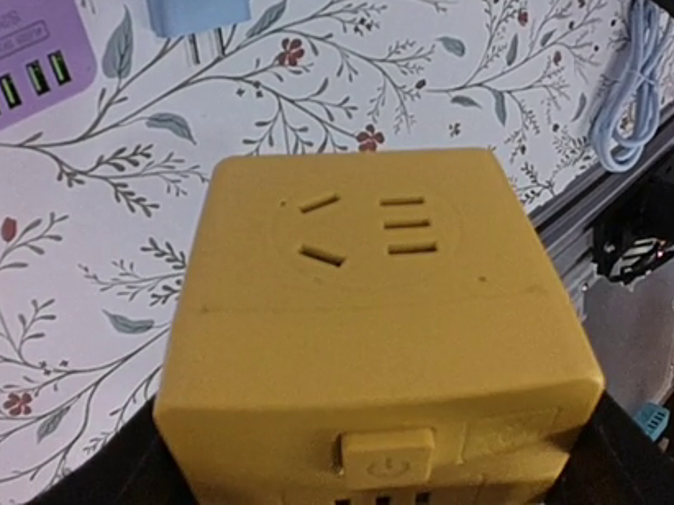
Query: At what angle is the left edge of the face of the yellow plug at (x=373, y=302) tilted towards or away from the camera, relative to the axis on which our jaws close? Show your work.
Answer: Normal (right, down, forward): x=-0.04, y=-0.74, z=-0.68
Line between the fingertips: x=1.00, y=0.01, z=-0.07
Result: 0°
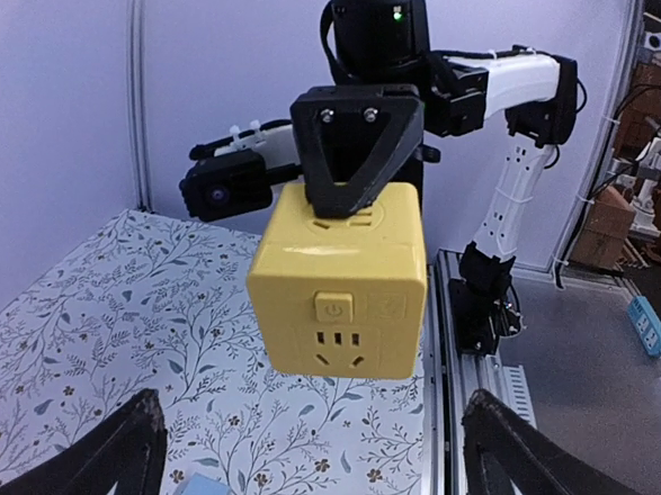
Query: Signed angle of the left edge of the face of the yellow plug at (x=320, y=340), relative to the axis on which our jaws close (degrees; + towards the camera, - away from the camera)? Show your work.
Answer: Normal (right, down, forward): x=-0.13, y=0.60, z=-0.79
Line between the fingertips: x=1.00, y=0.00, z=0.04
Result: -9
